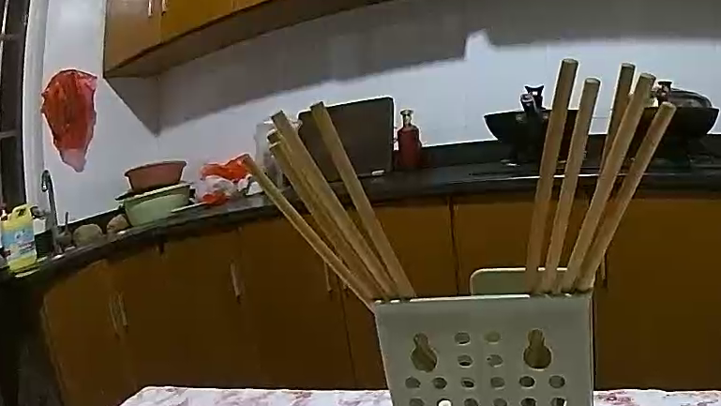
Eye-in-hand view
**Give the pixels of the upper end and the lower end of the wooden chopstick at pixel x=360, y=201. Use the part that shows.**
x=315, y=103 and x=410, y=299

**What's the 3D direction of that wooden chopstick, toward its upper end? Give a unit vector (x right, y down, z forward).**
(-0.45, -0.86, -0.25)

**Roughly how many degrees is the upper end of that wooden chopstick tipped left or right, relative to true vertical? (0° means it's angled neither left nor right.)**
20 degrees left

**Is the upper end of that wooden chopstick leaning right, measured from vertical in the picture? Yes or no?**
no

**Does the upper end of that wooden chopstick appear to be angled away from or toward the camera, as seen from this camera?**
toward

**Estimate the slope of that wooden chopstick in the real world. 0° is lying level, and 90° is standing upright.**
67 degrees

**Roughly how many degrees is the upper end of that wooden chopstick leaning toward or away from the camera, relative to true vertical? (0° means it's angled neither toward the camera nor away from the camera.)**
11 degrees toward

